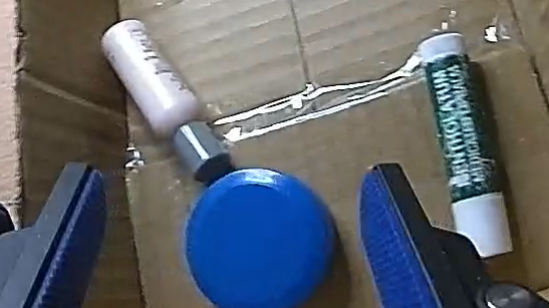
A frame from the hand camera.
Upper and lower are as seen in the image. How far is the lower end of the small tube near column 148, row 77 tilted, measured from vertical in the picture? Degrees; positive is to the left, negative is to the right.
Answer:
-35
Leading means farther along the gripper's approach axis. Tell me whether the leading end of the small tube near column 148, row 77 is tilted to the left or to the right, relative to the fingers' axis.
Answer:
Left
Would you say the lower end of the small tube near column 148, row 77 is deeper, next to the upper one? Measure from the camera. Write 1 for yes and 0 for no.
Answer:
0
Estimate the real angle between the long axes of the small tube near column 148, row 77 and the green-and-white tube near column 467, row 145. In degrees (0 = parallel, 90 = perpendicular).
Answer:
30°
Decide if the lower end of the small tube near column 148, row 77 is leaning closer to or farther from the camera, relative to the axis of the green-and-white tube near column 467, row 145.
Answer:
Closer
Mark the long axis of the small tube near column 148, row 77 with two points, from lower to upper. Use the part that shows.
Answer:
column 184, row 128 and column 113, row 25
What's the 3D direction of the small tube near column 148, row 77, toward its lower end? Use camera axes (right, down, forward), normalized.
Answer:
(0.57, 0.72, -0.39)
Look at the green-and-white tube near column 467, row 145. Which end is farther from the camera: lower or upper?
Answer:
Upper
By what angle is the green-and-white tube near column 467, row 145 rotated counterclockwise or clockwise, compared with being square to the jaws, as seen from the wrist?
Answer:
9° CCW
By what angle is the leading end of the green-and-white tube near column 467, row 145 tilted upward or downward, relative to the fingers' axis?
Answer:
49° up
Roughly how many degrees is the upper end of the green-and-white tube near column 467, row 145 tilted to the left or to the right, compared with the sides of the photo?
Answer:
13° left
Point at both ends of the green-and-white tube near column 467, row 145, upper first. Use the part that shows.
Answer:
column 439, row 34 and column 490, row 257
